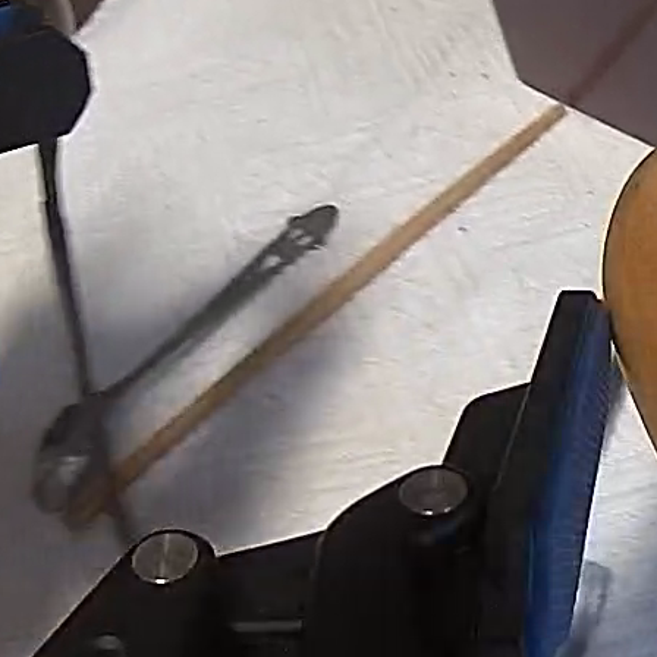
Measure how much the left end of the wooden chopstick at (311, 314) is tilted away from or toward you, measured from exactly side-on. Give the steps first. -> Ends: left (68, 523); right (565, 105)
Axis, right to left (right, down, forward): (-0.77, 0.64, -0.05)
Result: 3° toward.
